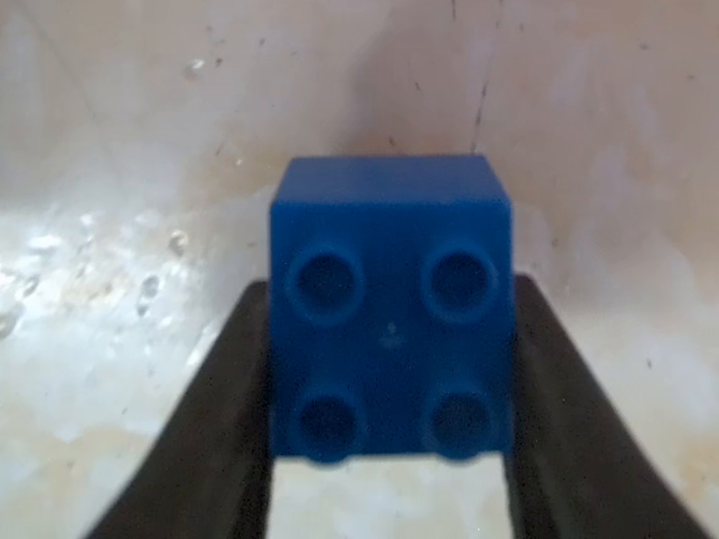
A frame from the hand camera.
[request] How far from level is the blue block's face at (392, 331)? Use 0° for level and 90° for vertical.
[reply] 7 degrees
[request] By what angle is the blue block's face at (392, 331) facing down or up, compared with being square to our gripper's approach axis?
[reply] Up by 28 degrees
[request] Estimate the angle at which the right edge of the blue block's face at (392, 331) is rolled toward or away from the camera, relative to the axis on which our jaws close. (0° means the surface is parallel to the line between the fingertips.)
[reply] Away from the camera by 3 degrees
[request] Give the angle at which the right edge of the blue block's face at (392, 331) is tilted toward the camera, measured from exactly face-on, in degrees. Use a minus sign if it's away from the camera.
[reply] -3
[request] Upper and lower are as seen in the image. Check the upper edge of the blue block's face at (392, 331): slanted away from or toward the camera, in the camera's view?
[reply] Toward the camera
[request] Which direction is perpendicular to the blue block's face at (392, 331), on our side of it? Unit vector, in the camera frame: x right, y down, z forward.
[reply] (0.00, 0.38, -0.93)
